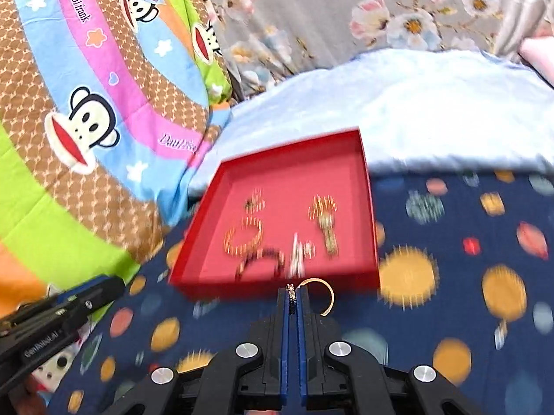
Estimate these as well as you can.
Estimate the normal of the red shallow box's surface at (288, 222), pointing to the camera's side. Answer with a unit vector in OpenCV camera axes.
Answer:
(-0.37, -0.69, -0.63)
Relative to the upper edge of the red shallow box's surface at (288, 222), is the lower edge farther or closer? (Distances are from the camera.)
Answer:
closer
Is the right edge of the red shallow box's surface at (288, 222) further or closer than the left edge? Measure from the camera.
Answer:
closer
